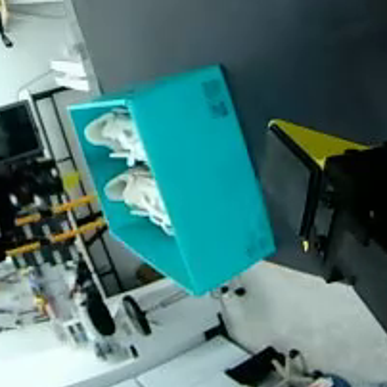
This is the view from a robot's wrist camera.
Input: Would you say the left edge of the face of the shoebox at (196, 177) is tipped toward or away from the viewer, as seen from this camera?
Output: toward
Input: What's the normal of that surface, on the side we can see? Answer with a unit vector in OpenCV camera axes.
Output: x=0.51, y=0.15, z=-0.85
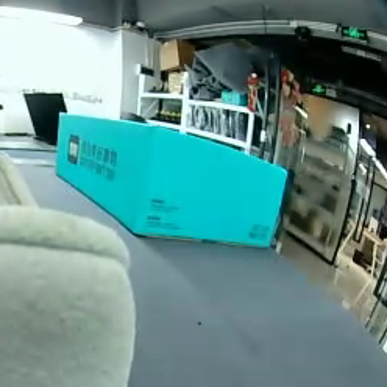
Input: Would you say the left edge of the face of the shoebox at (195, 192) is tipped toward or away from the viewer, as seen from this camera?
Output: toward
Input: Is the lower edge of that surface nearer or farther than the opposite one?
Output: farther
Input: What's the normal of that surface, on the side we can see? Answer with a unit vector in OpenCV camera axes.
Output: x=0.61, y=0.29, z=-0.74
